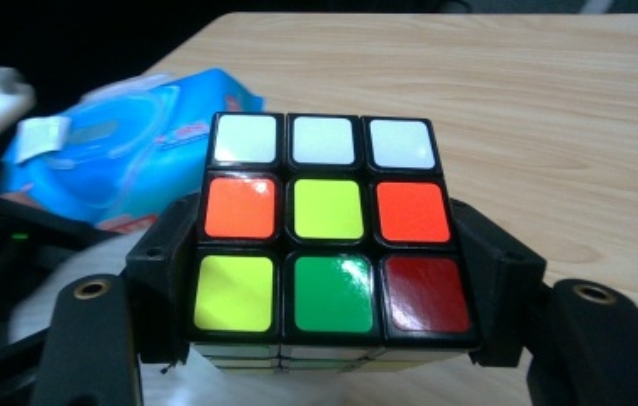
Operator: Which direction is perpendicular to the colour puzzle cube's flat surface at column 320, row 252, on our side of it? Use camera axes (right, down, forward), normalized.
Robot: x=0.10, y=-0.48, z=-0.87
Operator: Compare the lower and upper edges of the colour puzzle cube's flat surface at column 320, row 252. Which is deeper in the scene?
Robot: the upper edge
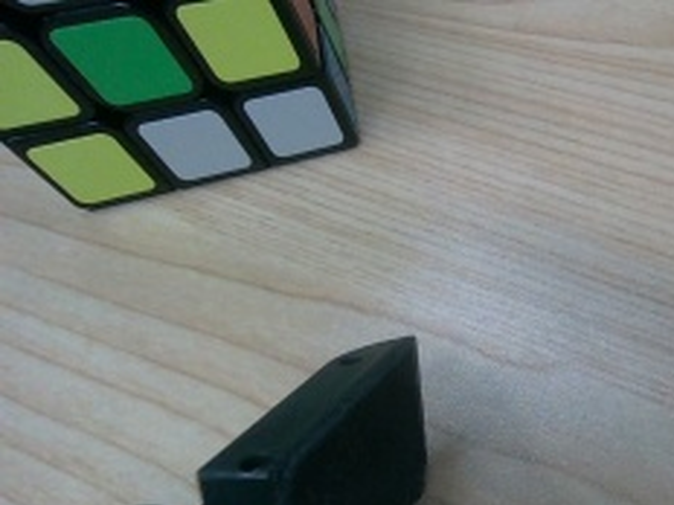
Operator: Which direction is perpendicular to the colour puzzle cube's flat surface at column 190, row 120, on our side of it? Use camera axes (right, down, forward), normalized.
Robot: x=0.08, y=0.74, z=-0.67
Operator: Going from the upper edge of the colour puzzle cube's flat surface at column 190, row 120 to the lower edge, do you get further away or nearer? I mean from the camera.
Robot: further away
